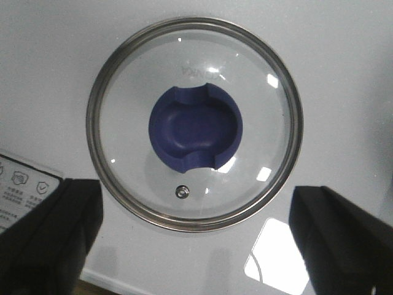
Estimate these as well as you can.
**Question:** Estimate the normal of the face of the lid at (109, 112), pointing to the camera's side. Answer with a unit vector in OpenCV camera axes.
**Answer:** (-0.01, 0.09, -1.00)

